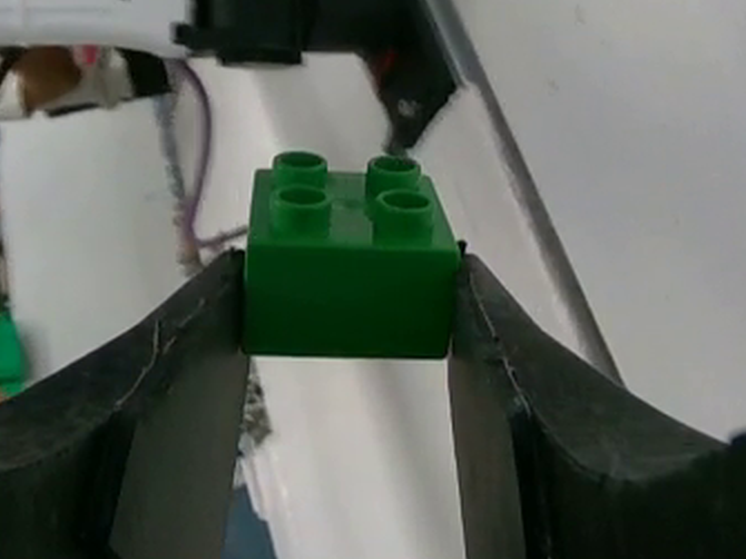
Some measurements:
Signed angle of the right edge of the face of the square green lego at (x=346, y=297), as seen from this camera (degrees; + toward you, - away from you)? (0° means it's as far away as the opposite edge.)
0

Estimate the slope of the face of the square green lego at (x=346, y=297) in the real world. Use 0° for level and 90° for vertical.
66 deg

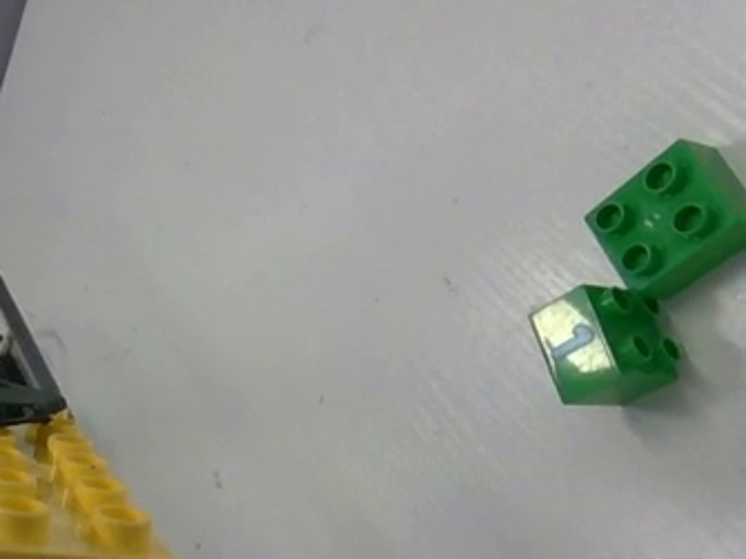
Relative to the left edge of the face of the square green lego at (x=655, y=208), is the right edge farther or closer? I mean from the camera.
closer

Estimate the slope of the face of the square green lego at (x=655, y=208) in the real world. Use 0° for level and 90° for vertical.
1 deg

